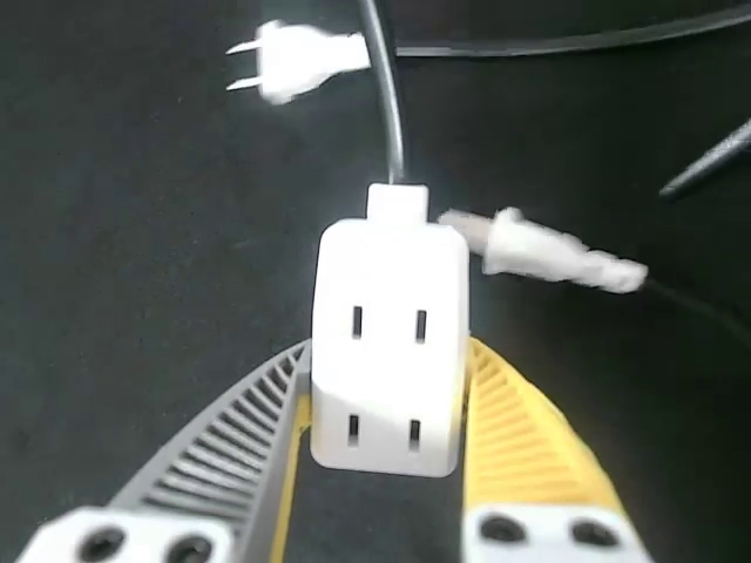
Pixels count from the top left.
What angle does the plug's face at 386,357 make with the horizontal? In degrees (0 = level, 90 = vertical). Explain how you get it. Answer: Normal (right, down, forward): x=-0.08, y=0.06, z=-1.00
Up: x=-0.31, y=-0.01, z=-0.95
Result: 14°
